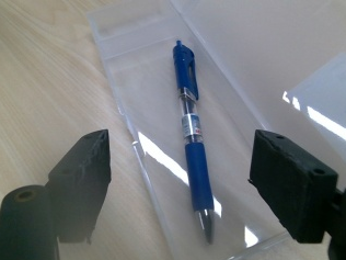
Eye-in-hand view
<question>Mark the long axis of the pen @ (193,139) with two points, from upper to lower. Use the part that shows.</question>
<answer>(180,40) and (207,243)</answer>
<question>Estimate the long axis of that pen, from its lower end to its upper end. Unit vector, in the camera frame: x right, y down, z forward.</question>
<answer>x=-0.07, y=-0.86, z=0.50</answer>
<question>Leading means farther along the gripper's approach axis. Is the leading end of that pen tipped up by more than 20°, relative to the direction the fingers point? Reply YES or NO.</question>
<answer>YES</answer>
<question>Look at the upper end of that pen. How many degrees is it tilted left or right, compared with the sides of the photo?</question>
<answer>7° left</answer>
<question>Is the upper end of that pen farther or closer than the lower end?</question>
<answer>farther</answer>
